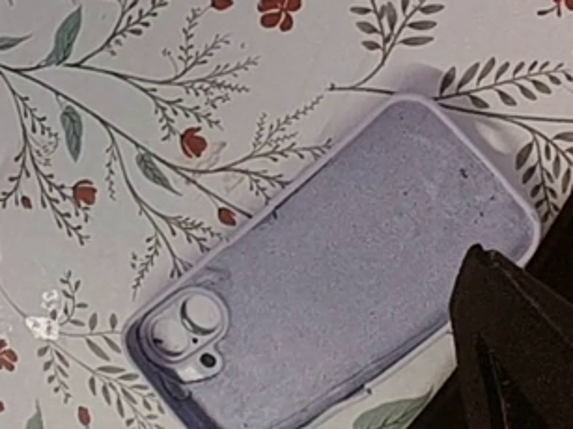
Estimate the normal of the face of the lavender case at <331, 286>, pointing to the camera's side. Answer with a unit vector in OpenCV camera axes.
[-0.21, 0.19, -0.96]

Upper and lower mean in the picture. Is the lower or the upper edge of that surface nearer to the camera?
The upper edge.

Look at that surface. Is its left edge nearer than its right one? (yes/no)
No.

